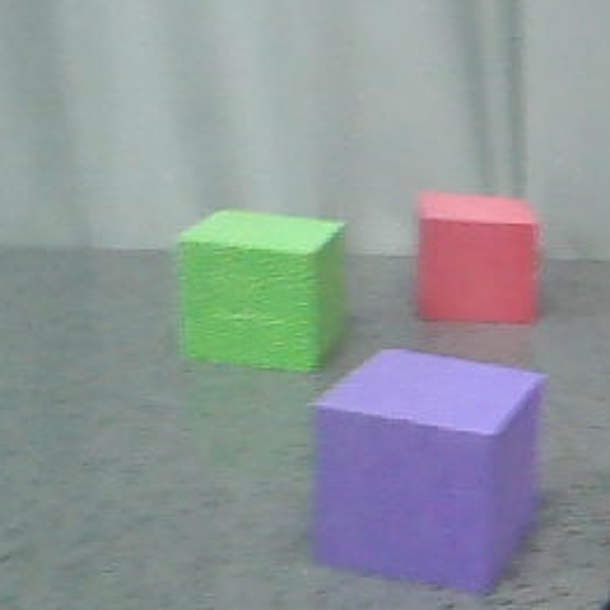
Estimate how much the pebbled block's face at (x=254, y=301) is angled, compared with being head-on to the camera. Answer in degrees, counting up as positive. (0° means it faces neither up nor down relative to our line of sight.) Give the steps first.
Normal (right, down, forward): [-0.30, 0.33, -0.89]
Result: -20
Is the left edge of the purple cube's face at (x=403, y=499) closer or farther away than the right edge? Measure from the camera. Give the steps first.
Normal (right, down, forward): [-0.45, 0.29, -0.84]
Result: Farther away
